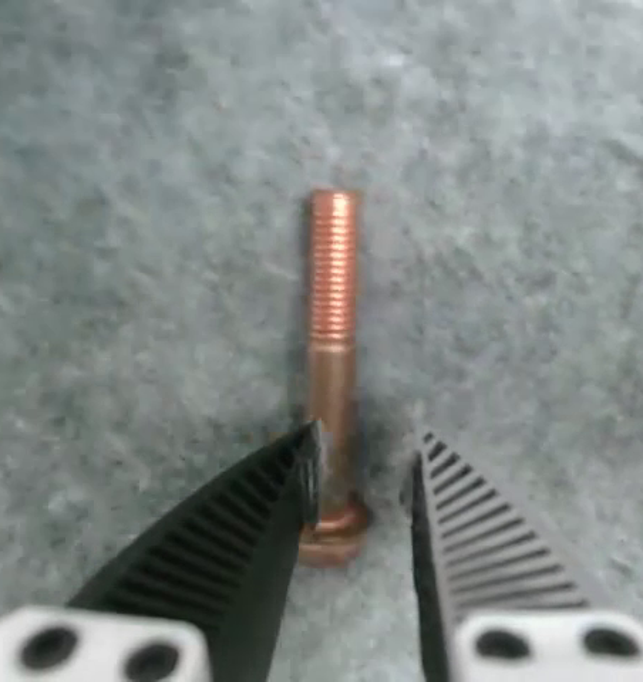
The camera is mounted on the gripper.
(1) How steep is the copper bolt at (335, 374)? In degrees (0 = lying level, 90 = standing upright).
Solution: 5°
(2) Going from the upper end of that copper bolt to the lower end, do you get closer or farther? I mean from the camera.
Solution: farther
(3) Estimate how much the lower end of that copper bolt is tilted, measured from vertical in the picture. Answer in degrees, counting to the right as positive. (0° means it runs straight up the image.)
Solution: 2
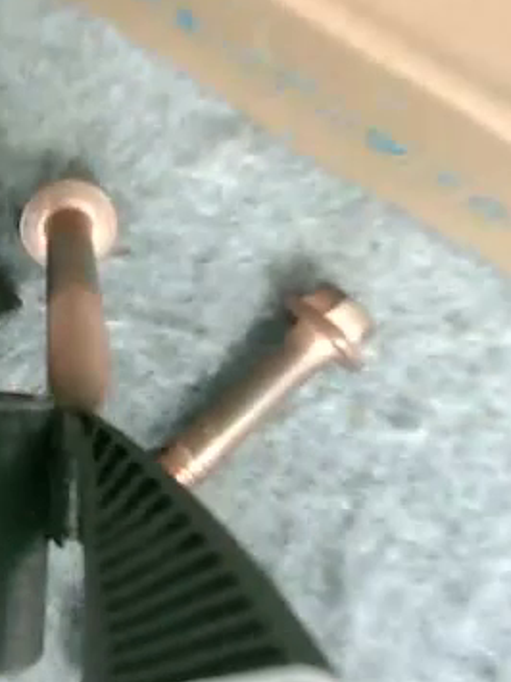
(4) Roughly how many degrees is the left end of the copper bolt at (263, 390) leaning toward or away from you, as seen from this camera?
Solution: toward by 2°
